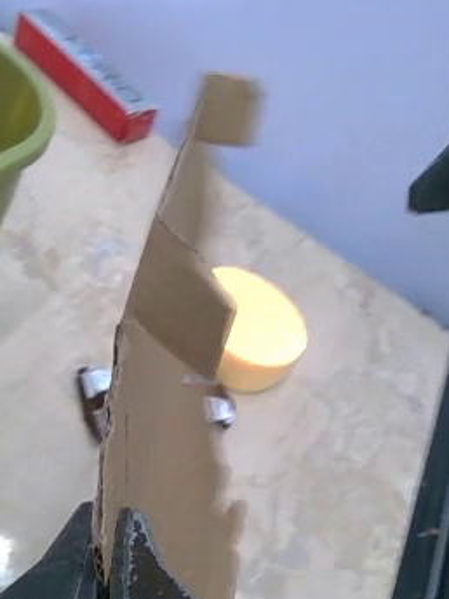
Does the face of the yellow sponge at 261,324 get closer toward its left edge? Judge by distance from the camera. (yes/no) yes
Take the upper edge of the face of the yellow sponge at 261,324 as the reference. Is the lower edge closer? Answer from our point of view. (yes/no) yes
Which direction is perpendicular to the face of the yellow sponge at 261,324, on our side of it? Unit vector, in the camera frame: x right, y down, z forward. x=0.43, y=-0.65, z=-0.62
